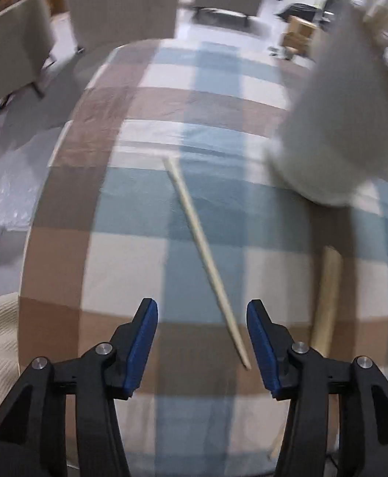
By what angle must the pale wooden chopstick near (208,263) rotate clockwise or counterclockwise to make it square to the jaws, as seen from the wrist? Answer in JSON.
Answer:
{"turn": "clockwise", "degrees": 22}
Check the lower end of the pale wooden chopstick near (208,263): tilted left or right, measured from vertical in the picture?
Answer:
right
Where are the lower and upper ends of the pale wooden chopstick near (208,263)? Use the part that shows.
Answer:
(248,370) and (168,156)
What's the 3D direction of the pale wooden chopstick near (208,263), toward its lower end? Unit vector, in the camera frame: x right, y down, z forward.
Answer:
x=0.34, y=0.91, z=-0.23
